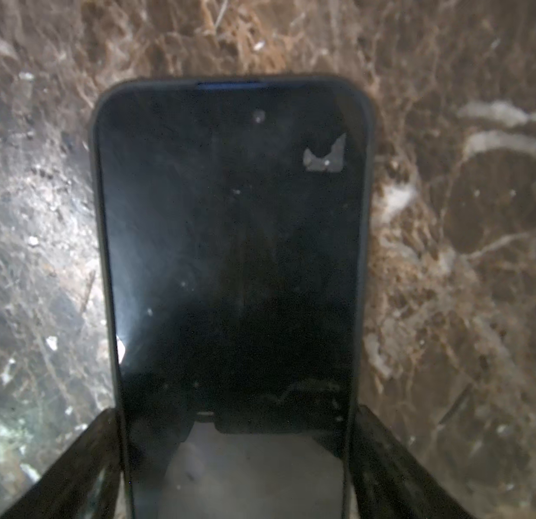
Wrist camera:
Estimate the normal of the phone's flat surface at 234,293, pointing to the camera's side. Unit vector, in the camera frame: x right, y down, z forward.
x=0.09, y=0.16, z=-0.98
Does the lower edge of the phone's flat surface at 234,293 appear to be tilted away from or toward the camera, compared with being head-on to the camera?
away
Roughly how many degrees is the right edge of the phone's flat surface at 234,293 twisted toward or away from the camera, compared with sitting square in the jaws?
toward by 1°
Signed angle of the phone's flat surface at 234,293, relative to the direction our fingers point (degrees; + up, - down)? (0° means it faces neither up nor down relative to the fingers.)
18
